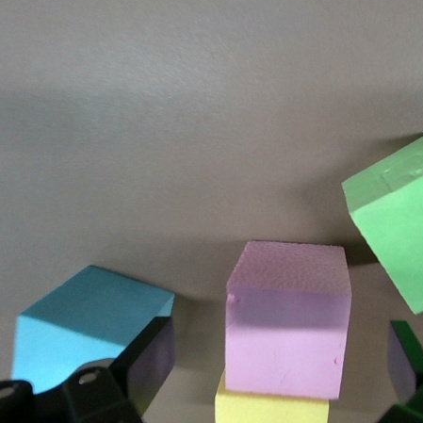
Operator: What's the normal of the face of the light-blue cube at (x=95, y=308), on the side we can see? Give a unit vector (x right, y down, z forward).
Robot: (0.23, -0.90, -0.38)
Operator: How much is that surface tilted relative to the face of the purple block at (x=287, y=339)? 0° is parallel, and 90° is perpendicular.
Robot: 89°
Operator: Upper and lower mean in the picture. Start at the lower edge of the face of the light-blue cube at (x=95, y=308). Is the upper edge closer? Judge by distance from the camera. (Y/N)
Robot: N
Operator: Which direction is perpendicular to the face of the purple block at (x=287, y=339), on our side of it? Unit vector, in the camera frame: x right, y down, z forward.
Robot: (-0.27, 0.29, -0.92)
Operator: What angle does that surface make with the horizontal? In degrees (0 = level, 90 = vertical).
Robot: 1°
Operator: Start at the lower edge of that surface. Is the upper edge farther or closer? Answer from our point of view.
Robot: closer
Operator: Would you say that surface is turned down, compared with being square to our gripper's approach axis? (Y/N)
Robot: Y
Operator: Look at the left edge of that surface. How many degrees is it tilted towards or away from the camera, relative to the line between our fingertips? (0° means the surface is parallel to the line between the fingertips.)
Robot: away by 2°
